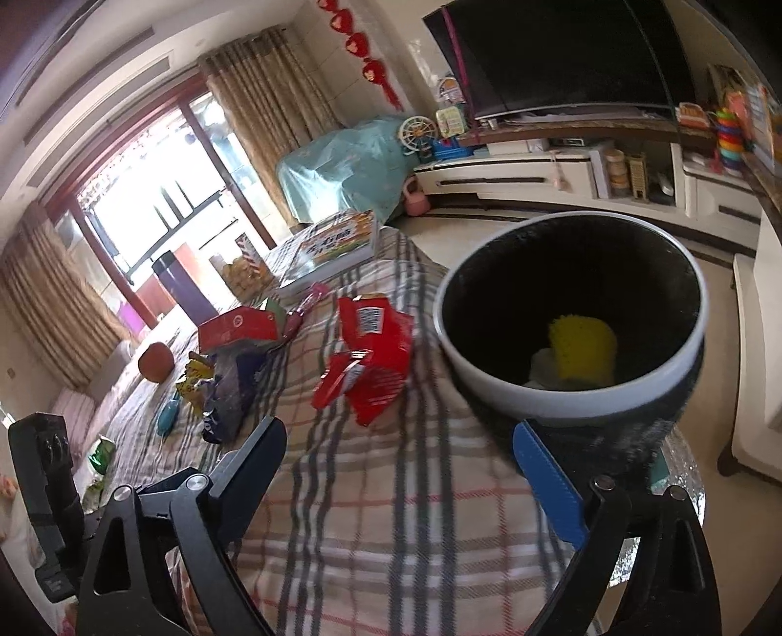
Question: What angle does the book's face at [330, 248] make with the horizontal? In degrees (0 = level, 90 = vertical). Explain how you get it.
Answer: Normal (right, down, forward): (-0.41, -0.71, -0.57)
Up: (-0.46, -0.66, -0.59)
Result: 4°

